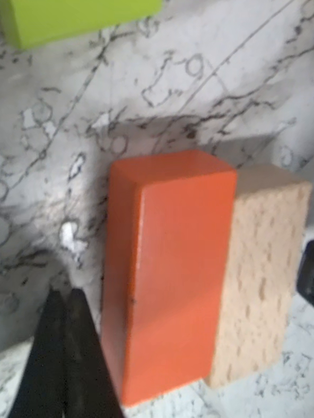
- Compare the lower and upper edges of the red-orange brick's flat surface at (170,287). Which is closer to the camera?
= The upper edge.
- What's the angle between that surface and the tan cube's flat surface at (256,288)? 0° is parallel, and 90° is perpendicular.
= 0 deg.
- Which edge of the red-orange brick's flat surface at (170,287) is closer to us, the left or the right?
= The left edge.
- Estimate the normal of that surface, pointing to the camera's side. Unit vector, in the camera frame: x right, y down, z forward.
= (0.53, 0.42, -0.73)
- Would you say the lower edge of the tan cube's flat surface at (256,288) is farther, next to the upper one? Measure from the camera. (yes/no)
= Yes.
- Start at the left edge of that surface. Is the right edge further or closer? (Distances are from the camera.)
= Further.
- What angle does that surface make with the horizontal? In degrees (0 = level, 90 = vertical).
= 2 deg.
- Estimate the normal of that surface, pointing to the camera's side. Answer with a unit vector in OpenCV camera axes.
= (0.53, 0.42, -0.73)
